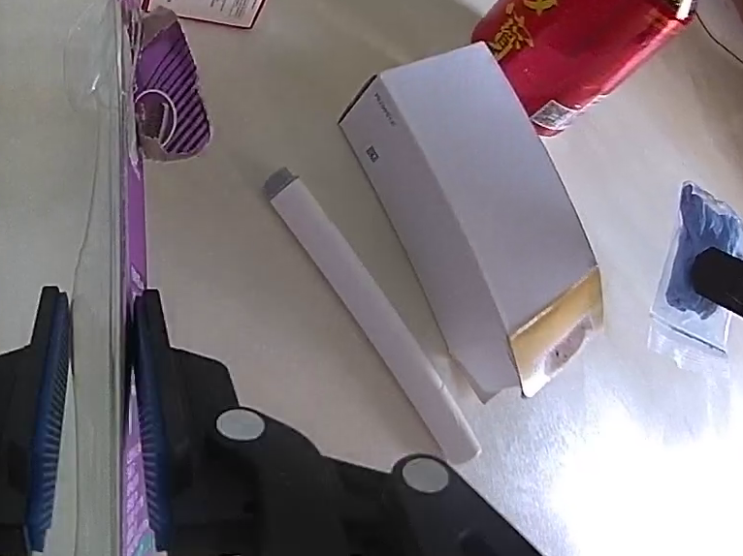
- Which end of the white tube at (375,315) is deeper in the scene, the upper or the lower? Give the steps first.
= Ends: upper (272,173); lower (468,461)
Axis, lower to upper (right, down, forward): [-0.58, -0.80, -0.12]
Result: lower
